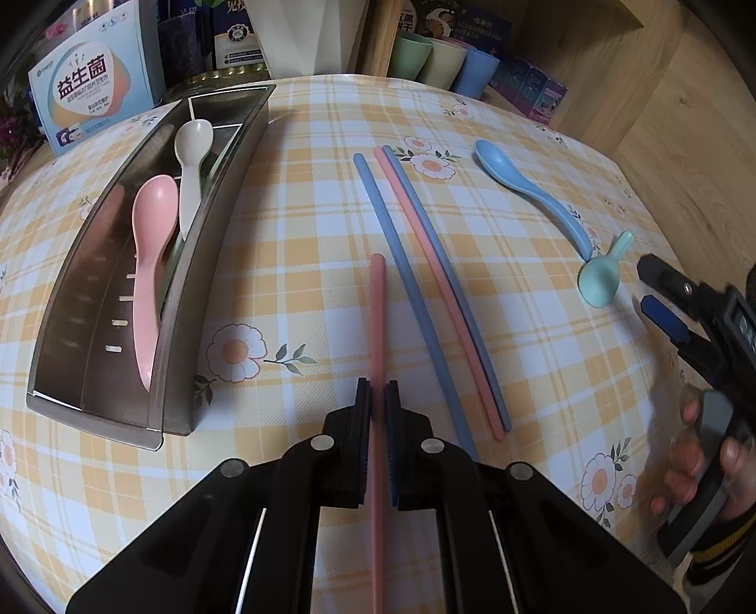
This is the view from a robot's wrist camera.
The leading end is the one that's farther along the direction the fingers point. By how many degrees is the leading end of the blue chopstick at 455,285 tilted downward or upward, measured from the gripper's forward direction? 50 deg up
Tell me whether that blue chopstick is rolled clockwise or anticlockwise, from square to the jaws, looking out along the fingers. Anticlockwise
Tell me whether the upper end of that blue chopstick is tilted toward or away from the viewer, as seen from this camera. Away
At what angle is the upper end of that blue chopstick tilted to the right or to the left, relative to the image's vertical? 24 deg left
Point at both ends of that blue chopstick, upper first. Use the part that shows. 385,145 and 509,431
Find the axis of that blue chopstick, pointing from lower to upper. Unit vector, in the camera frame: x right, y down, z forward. (-0.26, -0.87, 0.42)
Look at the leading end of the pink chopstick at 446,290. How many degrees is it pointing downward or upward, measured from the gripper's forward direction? 50 deg up
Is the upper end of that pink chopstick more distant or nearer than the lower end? More distant
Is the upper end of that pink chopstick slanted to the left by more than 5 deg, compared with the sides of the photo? Yes
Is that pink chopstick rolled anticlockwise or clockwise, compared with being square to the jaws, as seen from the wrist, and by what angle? 20 deg anticlockwise
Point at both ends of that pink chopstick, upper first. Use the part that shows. 376,146 and 501,440
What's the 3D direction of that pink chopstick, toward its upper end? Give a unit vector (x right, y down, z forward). (-0.27, -0.87, 0.42)
